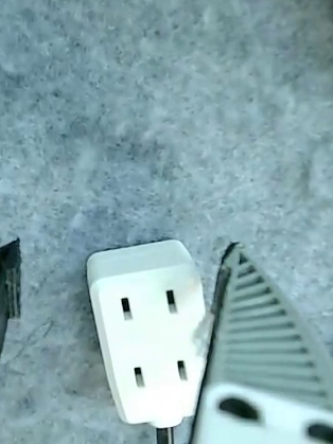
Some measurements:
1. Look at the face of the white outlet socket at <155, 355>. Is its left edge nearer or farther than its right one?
nearer
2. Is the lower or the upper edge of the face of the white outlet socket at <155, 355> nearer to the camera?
upper
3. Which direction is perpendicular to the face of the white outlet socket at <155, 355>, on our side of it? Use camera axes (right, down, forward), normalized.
x=0.23, y=0.34, z=-0.91
